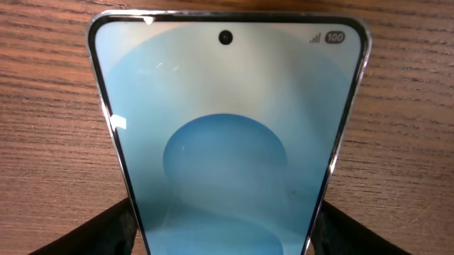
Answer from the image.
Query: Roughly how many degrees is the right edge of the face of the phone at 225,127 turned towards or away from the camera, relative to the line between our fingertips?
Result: 0°
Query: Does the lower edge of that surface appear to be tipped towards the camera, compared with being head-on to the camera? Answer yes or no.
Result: no
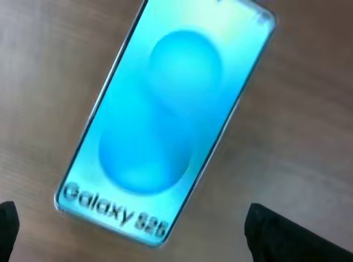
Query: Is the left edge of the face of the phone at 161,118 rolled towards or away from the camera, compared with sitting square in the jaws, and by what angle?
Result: 4° towards the camera
